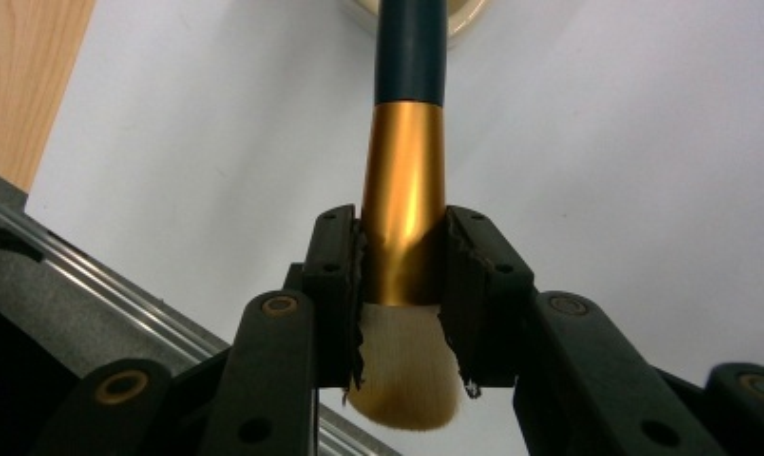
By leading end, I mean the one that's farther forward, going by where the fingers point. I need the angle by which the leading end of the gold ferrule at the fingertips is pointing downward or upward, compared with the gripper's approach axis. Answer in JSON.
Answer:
{"direction": "up", "degrees": 70}
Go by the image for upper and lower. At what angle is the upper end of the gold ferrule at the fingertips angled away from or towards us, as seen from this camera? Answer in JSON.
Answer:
{"direction": "away", "degrees": 6}
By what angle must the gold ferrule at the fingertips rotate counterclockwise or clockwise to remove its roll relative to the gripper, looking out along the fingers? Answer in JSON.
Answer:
{"turn": "CCW", "degrees": 2}
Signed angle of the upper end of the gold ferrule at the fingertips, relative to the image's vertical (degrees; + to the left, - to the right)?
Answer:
-1
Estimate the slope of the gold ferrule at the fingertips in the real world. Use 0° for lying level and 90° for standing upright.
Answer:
20 degrees
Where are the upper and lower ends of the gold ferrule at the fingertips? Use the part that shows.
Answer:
(x=407, y=101) and (x=402, y=305)
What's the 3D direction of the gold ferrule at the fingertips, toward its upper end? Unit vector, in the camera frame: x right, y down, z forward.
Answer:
(0.03, -1.00, 0.05)
